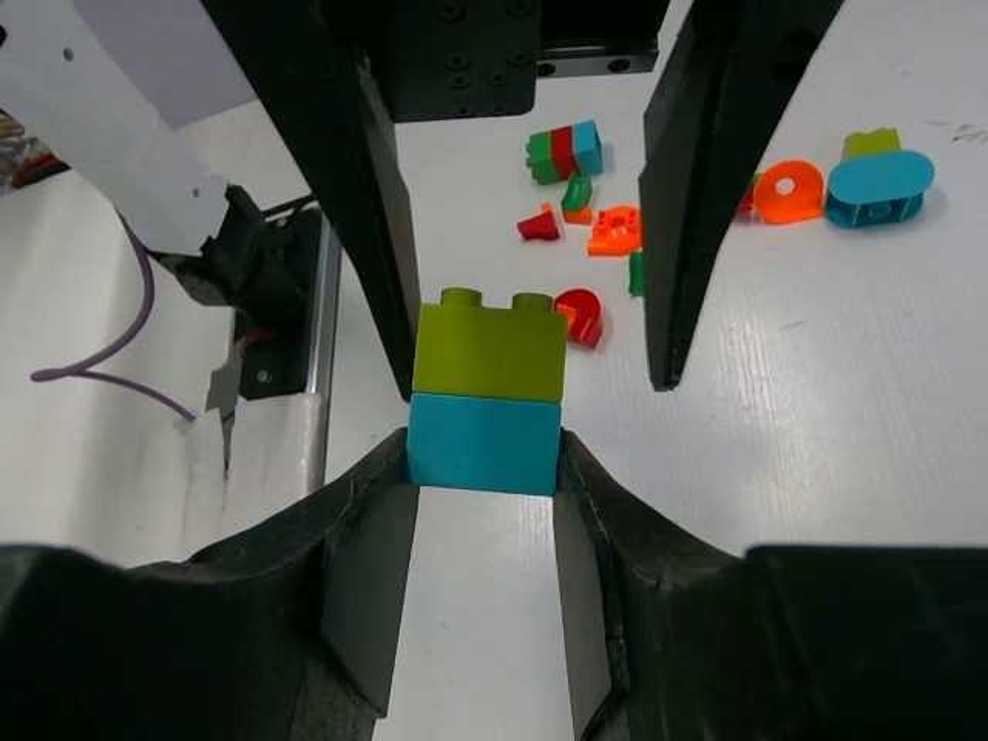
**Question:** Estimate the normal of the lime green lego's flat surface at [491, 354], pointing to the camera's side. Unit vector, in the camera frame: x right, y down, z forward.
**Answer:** [-0.07, -0.12, -0.99]

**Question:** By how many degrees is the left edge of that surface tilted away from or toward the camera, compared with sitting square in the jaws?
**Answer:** 2° away.

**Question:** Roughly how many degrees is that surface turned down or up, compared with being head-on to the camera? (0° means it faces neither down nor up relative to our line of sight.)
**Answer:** 9° up.

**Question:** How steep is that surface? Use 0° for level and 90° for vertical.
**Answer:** 23°.

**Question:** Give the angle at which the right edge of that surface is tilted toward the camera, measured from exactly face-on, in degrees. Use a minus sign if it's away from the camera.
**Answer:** 4

